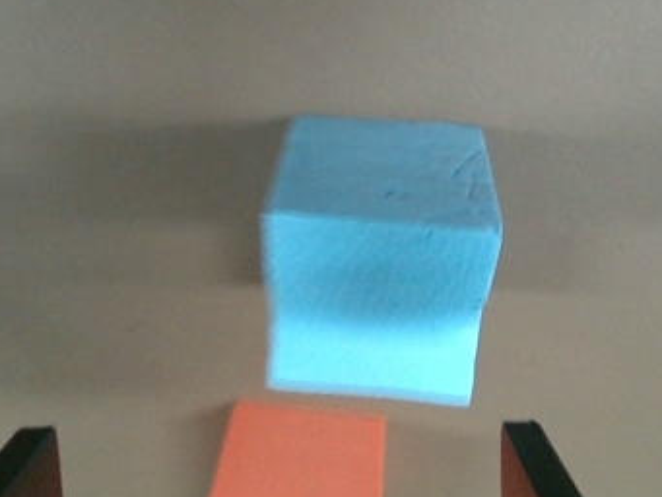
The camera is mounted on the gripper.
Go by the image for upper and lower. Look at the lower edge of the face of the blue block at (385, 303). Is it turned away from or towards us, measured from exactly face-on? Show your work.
Normal (right, down, forward): (-0.10, 0.50, -0.86)
Result: away

